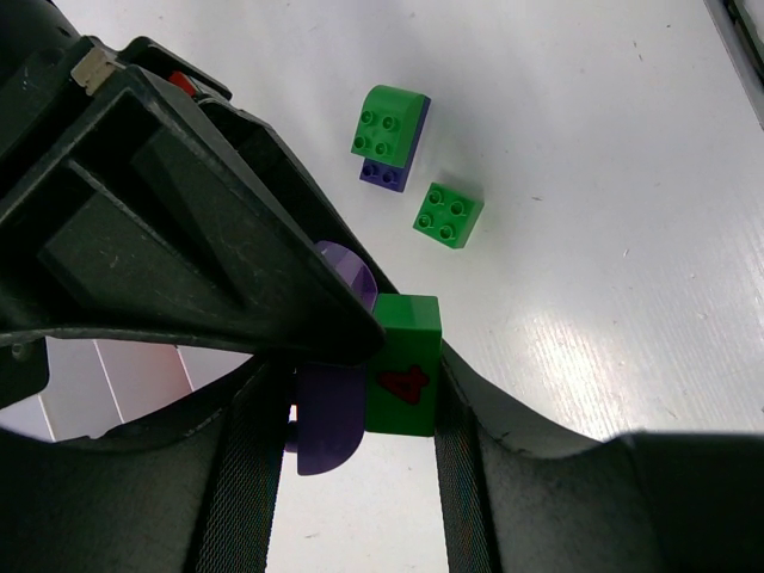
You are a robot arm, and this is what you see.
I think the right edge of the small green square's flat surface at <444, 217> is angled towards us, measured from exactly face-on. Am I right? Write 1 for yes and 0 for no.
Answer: 1
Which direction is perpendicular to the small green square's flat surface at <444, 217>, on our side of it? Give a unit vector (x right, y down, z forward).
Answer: [-0.50, 0.09, -0.86]
